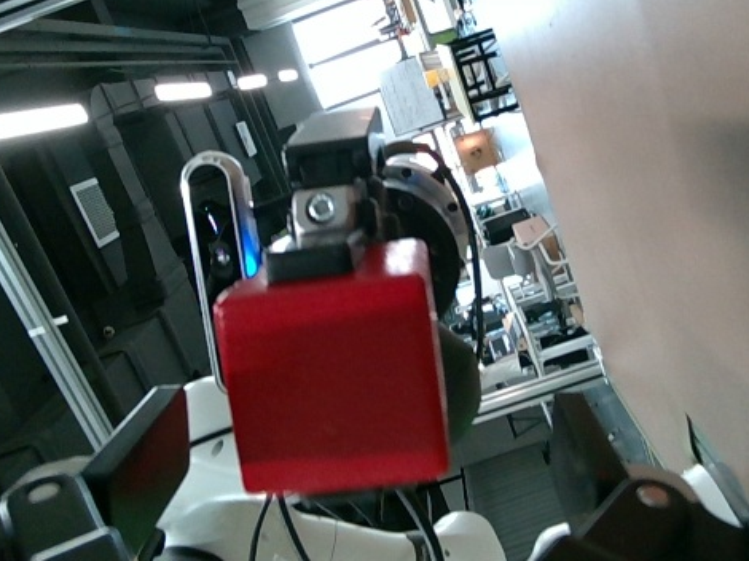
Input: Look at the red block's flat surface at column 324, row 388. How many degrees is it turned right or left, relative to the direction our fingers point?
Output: 3 degrees left
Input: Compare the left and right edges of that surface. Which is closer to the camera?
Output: right
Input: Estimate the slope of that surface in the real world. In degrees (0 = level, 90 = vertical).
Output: 88 degrees
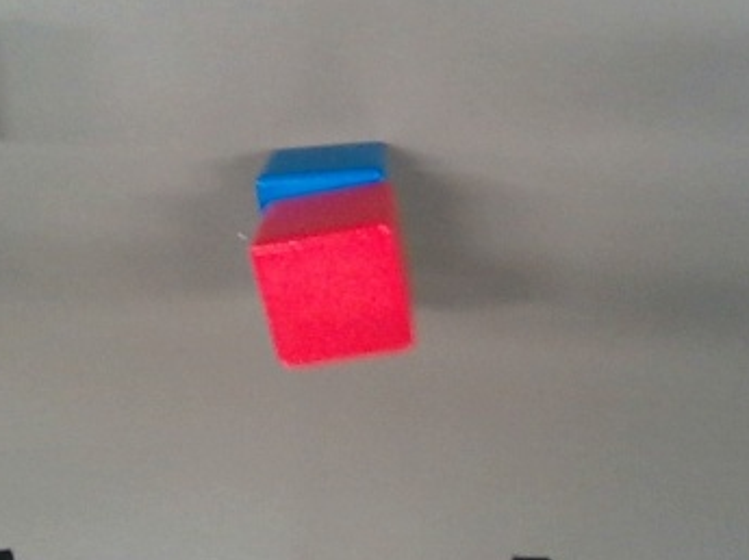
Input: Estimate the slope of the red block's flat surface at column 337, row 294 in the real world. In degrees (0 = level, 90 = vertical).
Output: 3 degrees
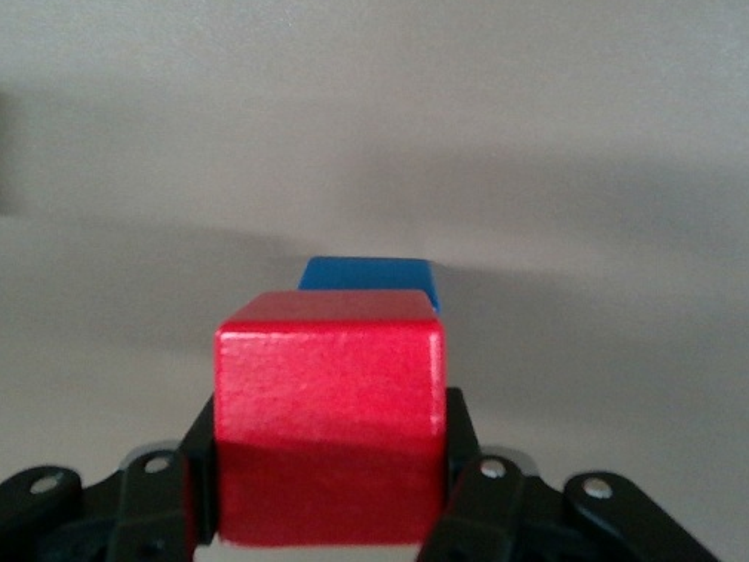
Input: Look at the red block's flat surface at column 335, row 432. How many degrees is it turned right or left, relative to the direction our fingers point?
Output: 0 degrees
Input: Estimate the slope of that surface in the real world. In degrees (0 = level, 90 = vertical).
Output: 13 degrees
